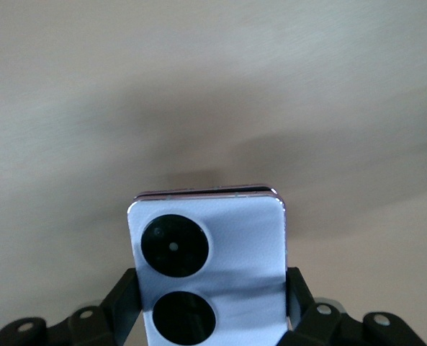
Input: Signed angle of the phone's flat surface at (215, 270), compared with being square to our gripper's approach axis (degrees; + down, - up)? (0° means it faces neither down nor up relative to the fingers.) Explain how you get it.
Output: Normal (right, down, forward): [-0.06, 0.19, -0.98]
Fingers: [0.06, -0.11, 0.99]
Result: 4
